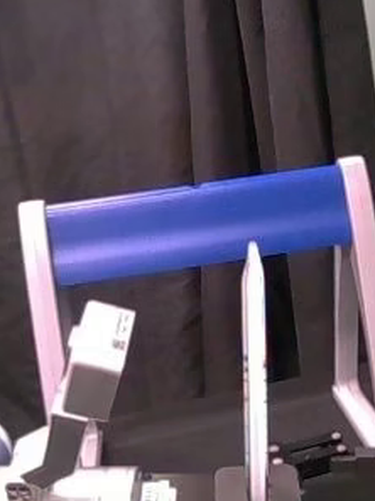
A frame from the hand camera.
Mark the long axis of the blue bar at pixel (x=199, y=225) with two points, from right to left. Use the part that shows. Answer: (x=345, y=198) and (x=51, y=253)
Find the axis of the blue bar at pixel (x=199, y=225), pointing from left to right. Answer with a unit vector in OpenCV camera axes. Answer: [0.98, -0.19, 0.06]
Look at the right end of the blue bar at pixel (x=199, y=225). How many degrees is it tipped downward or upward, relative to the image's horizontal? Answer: 11° up
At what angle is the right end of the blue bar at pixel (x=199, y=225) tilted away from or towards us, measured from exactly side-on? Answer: 5° away
